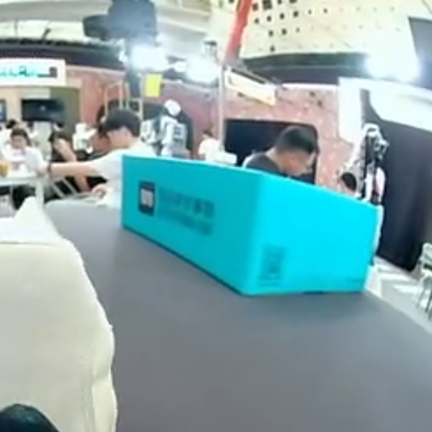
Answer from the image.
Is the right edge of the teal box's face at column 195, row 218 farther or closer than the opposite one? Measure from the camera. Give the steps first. Normal (right, down, forward): [-0.78, -0.04, -0.63]
Result: closer
